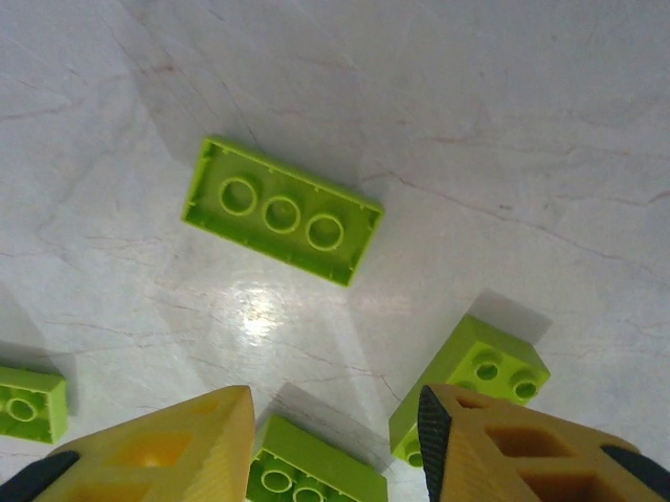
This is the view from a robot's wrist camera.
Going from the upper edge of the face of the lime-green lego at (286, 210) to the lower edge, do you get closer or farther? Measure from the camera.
farther
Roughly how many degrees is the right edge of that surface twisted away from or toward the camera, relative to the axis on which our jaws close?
6° toward
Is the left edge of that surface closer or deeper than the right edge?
deeper
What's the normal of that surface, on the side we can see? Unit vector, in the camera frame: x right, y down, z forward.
[-0.09, 0.35, -0.93]
